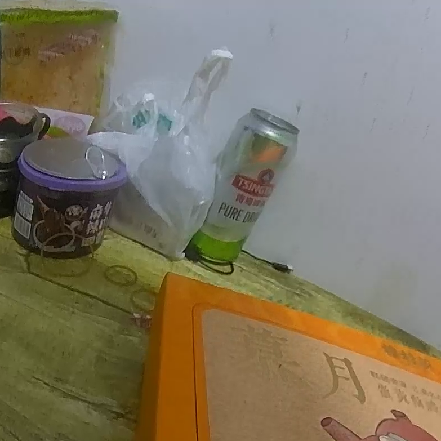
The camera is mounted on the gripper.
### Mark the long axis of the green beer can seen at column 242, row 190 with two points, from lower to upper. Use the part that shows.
column 209, row 266 and column 277, row 116

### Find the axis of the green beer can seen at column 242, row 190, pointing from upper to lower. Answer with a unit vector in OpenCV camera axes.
x=-0.35, y=0.86, z=0.36

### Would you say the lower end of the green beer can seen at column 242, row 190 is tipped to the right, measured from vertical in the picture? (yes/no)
no

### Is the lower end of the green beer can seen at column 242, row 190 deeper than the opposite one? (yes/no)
yes

